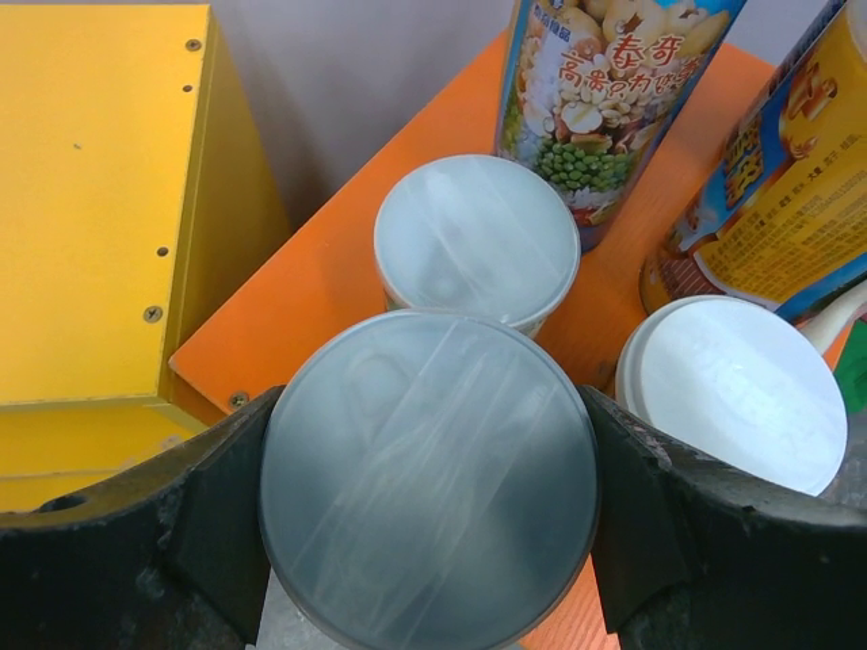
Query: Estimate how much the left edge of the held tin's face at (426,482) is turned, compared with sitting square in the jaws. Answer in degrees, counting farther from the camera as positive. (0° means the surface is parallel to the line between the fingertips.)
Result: -2
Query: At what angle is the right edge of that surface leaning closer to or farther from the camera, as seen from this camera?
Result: 0°
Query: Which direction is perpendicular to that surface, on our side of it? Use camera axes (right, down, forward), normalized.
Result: [0.02, -0.29, -0.96]
